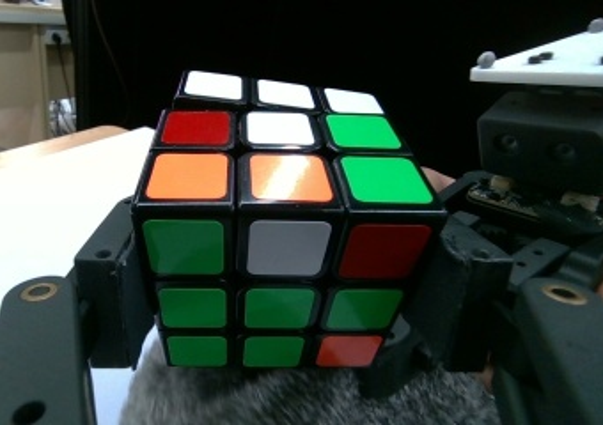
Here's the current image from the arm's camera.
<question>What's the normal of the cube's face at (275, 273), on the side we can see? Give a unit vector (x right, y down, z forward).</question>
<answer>x=0.10, y=0.58, z=-0.81</answer>
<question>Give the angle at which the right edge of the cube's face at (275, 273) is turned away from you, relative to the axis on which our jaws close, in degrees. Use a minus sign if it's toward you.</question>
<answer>-2</answer>
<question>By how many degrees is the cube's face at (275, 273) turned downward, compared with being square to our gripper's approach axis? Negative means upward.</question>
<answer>17</answer>
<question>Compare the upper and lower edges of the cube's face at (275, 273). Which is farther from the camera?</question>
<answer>lower</answer>
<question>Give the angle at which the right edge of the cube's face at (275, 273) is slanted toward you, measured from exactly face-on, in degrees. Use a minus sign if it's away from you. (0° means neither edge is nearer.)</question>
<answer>-4</answer>
